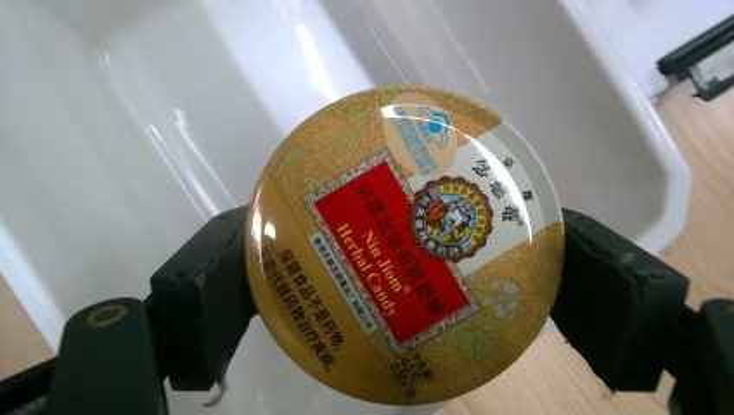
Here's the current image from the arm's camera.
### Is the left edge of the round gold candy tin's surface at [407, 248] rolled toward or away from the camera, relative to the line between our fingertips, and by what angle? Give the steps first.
Normal (right, down, forward): [0.01, 0.03, -1.00]
Line between the fingertips: [1.00, 0.01, 0.01]
Result: 0 degrees

